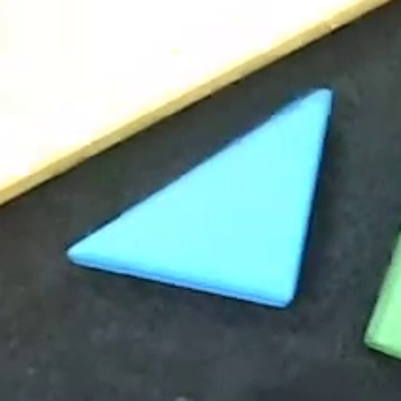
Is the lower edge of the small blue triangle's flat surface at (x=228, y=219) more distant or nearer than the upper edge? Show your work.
Normal (right, down, forward): (-0.01, -0.26, -0.96)
Result: Nearer.
